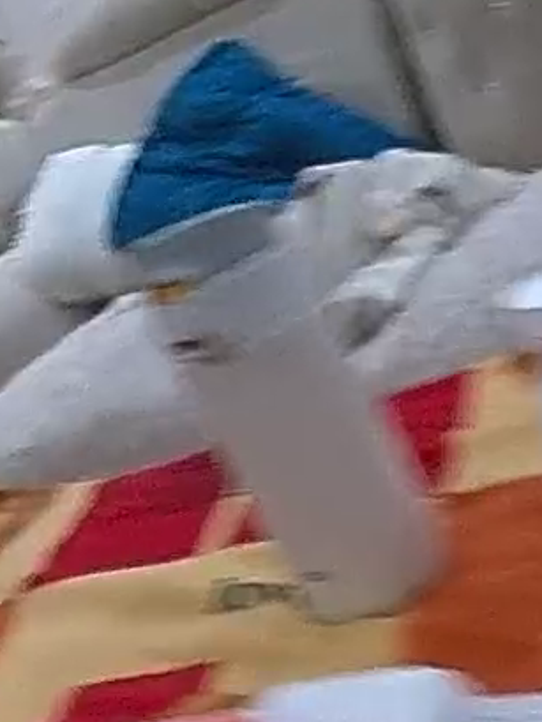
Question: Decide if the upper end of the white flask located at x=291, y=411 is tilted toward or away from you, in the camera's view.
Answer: Toward

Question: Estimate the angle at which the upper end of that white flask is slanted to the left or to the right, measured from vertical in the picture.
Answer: Left by 28 deg

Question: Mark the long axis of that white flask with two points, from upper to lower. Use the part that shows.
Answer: x=187, y=216 and x=394, y=609

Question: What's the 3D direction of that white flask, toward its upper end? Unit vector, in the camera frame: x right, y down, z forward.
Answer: [-0.44, -0.86, -0.26]

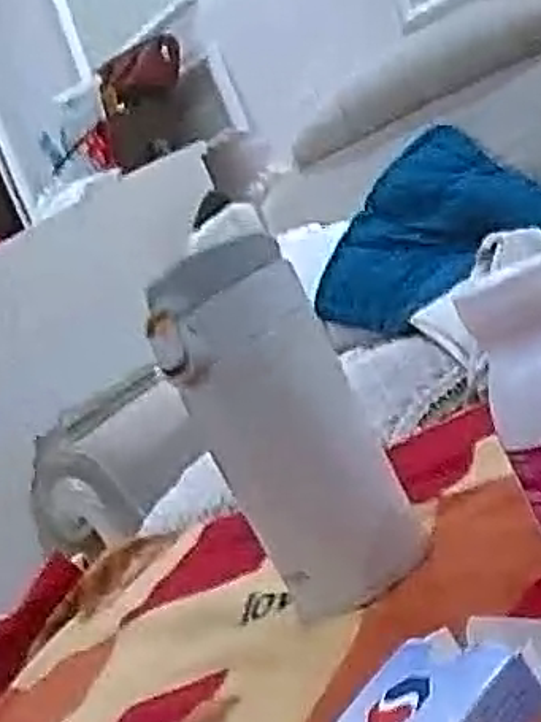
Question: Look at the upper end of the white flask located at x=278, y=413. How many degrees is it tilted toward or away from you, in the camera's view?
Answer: Toward by 8 deg

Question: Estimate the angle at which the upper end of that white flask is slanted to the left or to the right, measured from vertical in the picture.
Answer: Left by 27 deg

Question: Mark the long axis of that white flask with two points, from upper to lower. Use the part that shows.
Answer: x=191, y=230 and x=377, y=595

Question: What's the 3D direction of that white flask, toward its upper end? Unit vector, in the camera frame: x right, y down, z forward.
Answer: [-0.48, -0.87, -0.08]

